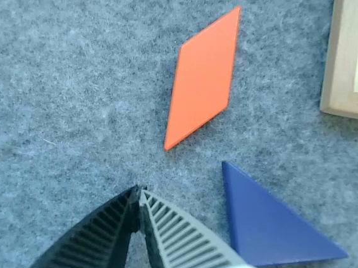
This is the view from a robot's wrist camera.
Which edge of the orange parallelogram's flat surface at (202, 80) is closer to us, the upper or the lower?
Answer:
the lower edge
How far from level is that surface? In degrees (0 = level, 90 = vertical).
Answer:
0 degrees
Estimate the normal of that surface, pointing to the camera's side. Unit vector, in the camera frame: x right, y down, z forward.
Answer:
[0.06, -0.14, -0.99]
